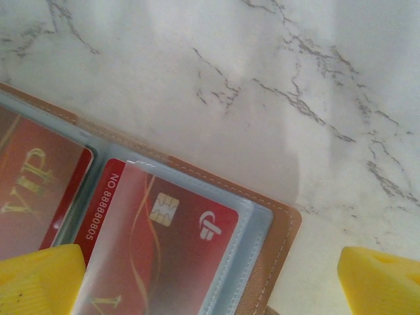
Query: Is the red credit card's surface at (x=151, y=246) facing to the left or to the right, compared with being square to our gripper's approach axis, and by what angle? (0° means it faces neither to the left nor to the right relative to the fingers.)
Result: 4° left
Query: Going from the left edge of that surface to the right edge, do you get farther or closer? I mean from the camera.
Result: Closer
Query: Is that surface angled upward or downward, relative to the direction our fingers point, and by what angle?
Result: 25° up
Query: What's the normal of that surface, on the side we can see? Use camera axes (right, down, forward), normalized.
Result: (-0.08, -0.02, -1.00)
